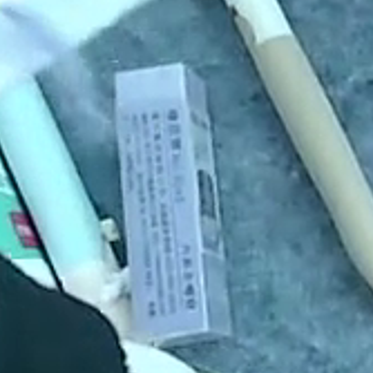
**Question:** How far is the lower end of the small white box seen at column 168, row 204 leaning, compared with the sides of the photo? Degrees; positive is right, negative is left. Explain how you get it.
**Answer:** Ends: lower column 177, row 344; upper column 158, row 64
Result: 4

